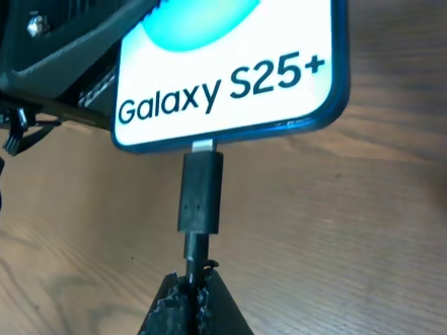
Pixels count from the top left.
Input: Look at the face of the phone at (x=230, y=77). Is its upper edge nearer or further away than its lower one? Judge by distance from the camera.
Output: further away
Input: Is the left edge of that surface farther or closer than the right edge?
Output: farther
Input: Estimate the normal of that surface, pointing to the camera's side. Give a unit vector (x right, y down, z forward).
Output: x=-0.45, y=-0.17, z=-0.88
